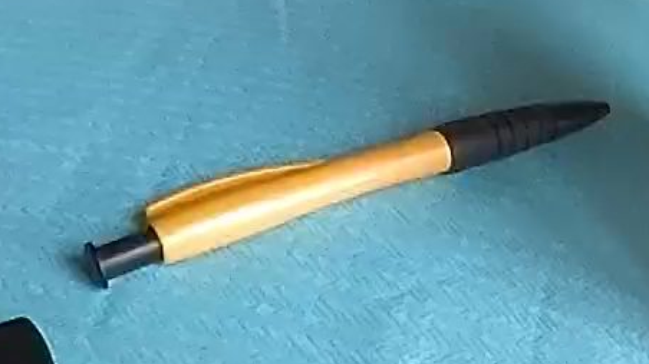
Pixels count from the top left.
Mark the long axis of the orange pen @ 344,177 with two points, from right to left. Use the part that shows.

608,110 and 83,262

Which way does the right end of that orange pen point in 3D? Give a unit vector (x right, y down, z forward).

[0.86, -0.27, 0.42]

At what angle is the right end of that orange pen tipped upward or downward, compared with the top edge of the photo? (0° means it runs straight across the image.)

upward by 16 degrees

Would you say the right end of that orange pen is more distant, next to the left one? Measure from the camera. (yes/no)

yes

